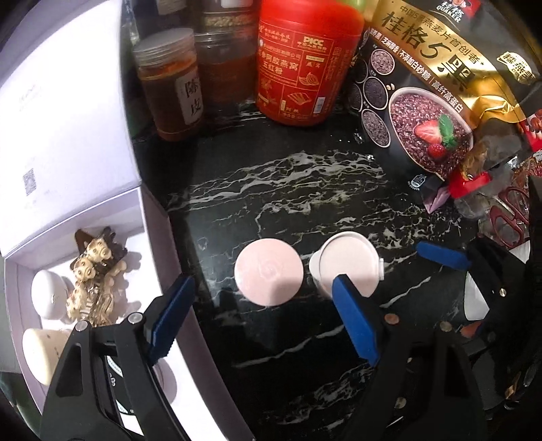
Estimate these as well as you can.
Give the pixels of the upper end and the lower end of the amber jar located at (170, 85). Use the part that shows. (160, 31) and (183, 139)
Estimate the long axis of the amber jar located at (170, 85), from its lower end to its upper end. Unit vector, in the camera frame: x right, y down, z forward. [0.11, -0.42, -0.90]
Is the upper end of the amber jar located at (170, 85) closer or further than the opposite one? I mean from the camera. Closer.
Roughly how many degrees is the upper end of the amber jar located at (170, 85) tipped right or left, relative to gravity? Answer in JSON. {"direction": "right", "degrees": 2}
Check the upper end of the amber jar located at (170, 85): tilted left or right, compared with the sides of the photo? Left.
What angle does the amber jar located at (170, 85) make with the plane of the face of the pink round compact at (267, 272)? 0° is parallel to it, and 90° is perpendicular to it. 86 degrees.
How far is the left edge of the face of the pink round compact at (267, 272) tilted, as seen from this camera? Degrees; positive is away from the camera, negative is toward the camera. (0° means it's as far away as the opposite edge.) -5
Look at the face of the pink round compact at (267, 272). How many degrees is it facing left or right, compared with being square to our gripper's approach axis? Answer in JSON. {"direction": "right", "degrees": 4}
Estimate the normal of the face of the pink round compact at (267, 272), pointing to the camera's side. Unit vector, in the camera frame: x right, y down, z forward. [0.10, -0.36, -0.93]
